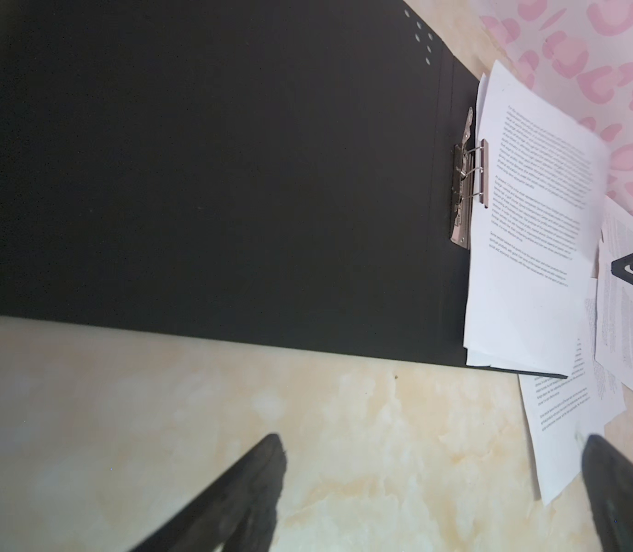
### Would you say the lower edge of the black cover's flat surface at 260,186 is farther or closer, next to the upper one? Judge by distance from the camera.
closer

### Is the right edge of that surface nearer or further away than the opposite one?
further away

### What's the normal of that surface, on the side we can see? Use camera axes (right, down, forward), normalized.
(0.40, -0.17, -0.90)

